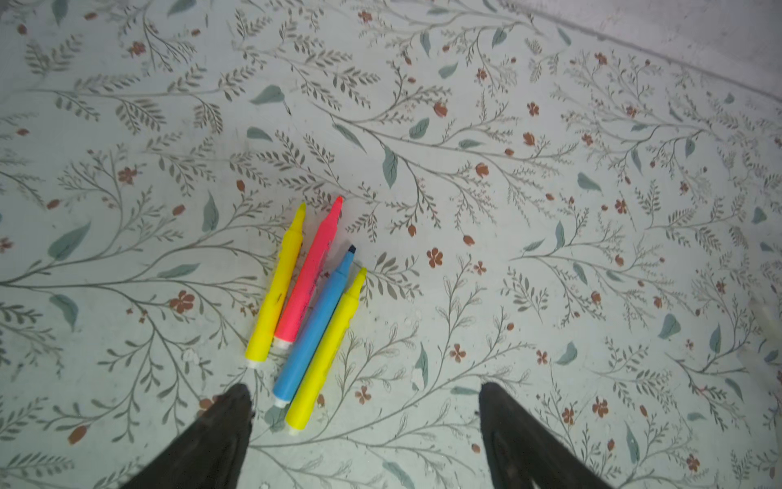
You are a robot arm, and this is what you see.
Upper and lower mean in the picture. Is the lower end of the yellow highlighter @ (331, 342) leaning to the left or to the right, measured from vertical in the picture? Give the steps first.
Ends: lower (290, 432); upper (364, 268)
Result: To the left.
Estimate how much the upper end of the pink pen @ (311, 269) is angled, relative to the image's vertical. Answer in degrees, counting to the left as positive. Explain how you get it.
Ends: upper (340, 196); lower (280, 348)
Result: -22
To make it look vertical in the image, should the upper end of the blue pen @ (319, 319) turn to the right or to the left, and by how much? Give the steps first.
Ends: upper (354, 246); lower (277, 406)
Result: Turn it to the left by 26°.
